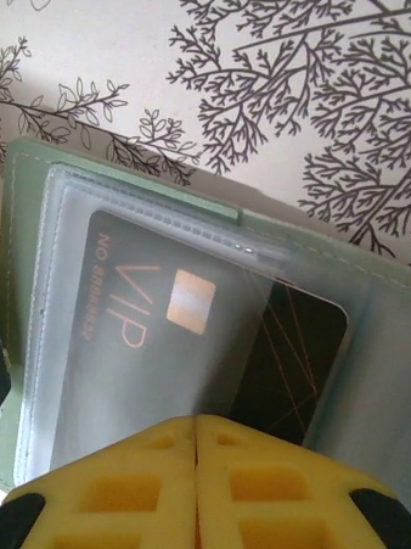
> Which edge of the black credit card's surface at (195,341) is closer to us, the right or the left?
The right edge.
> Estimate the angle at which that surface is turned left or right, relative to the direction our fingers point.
32 degrees left.
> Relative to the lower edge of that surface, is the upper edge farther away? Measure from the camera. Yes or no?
No.
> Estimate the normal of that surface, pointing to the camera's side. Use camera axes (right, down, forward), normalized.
[-0.49, 0.21, -0.85]
